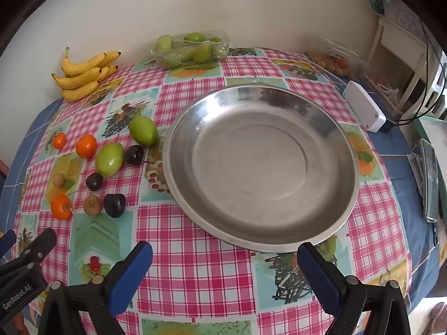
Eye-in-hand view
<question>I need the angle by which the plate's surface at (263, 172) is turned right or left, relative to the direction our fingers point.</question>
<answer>Left by 3 deg.</answer>
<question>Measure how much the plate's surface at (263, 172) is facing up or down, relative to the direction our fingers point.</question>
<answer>Up by 38 deg.</answer>
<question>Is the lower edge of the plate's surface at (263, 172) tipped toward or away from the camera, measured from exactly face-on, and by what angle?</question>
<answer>Toward by 30 deg.</answer>
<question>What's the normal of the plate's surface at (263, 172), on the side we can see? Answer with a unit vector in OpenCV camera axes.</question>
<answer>[-0.03, -0.52, -0.85]</answer>
